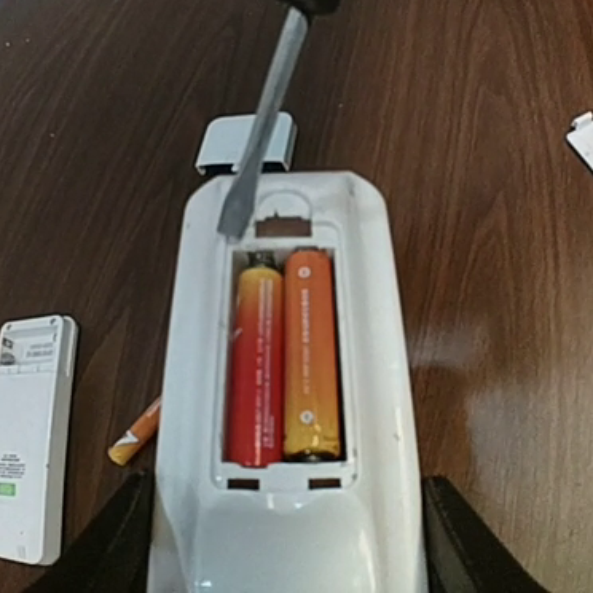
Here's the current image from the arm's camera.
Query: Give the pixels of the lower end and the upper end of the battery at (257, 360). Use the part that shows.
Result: (252, 467) and (262, 252)
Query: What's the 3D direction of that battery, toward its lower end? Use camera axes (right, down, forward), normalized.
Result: (-0.01, 0.85, -0.52)
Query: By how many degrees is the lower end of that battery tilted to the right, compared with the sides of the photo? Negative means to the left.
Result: -3
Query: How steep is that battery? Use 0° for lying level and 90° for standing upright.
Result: 8 deg
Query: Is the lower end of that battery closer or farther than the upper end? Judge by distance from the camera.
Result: Closer
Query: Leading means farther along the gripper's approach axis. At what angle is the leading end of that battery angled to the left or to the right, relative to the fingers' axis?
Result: 1 deg right
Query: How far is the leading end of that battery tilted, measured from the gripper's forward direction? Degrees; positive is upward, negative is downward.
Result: 27
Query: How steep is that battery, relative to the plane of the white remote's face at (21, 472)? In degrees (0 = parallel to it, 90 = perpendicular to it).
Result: 8 deg
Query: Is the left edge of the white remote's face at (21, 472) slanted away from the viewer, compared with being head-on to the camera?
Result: Yes
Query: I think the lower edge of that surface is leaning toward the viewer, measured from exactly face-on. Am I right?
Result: Yes
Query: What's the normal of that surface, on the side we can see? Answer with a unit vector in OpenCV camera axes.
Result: (-0.27, -0.39, -0.88)
